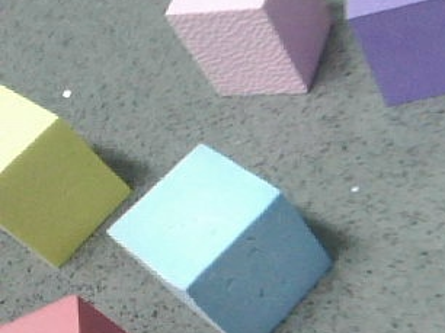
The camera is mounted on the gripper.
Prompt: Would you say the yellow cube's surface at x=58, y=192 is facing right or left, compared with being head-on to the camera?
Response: Right

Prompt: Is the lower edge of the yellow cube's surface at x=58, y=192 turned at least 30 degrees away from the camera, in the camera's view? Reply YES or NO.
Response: NO

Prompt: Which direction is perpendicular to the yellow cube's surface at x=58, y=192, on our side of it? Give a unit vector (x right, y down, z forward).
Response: x=0.60, y=0.30, z=-0.74

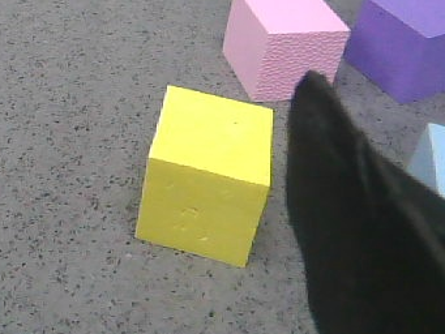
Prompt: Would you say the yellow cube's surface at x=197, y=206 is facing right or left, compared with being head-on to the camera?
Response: Left

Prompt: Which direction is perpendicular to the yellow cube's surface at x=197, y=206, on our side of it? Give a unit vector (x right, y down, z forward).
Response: x=-0.12, y=0.68, z=-0.72

